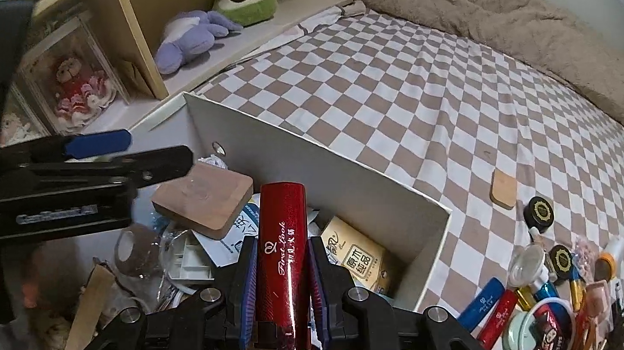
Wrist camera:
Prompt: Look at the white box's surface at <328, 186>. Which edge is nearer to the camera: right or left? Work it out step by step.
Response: Normal (right, down, forward): x=-0.54, y=0.60, z=-0.59
Result: the right edge

